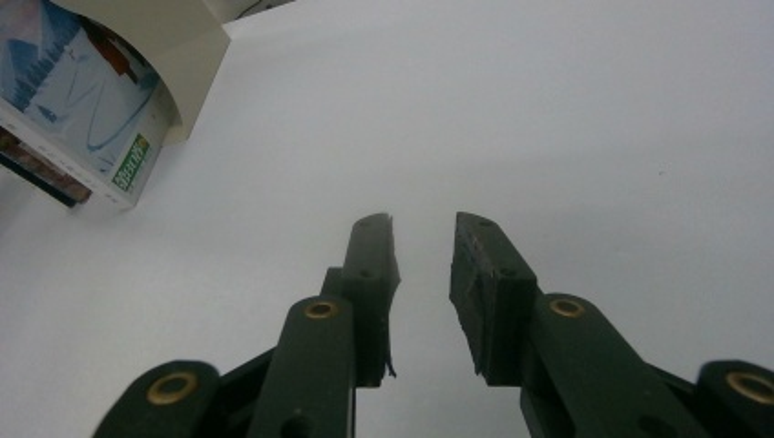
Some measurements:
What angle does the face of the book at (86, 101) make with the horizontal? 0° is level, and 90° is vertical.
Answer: 82°.
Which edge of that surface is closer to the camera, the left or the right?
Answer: Left.
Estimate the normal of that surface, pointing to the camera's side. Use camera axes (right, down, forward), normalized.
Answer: x=0.97, y=0.00, z=-0.23
